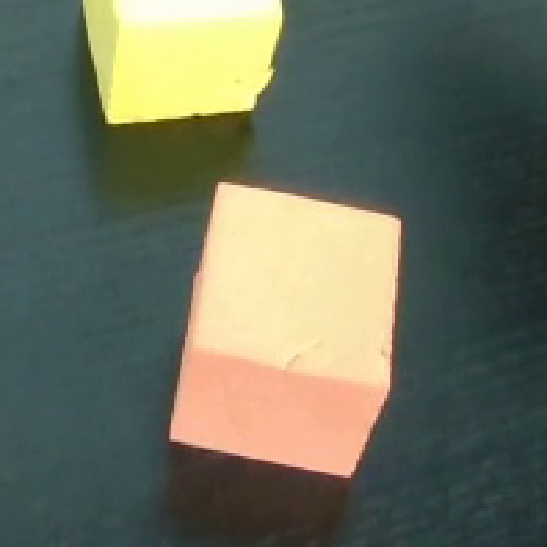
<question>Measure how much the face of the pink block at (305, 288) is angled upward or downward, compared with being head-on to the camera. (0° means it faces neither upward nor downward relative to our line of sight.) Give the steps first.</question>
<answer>Normal (right, down, forward): [0.18, -0.43, -0.89]
Result: Upward by 25°.</answer>
